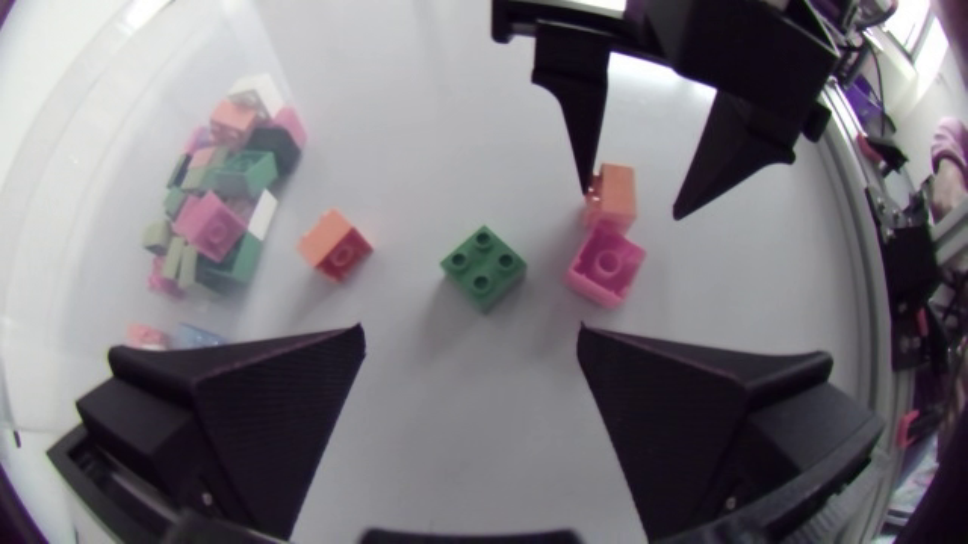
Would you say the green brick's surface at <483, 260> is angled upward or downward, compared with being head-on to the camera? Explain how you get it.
Normal (right, down, forward): x=-0.05, y=-0.35, z=-0.94
Result: Up.
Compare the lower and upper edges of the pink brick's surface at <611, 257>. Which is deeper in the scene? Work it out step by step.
Normal (right, down, forward): x=-0.16, y=-0.22, z=-0.96
Result: Upper.
